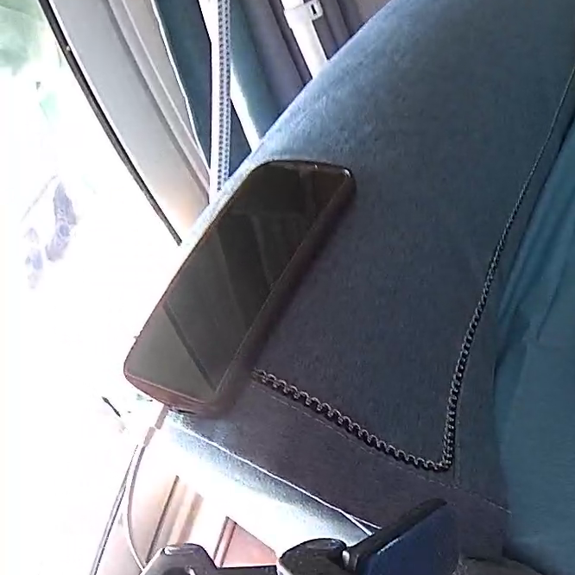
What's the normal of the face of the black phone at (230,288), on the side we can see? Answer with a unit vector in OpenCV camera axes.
x=-0.31, y=-0.63, z=-0.71
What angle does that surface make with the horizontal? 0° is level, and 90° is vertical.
13°
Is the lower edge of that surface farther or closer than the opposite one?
closer
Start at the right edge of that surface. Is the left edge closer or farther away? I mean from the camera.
farther away
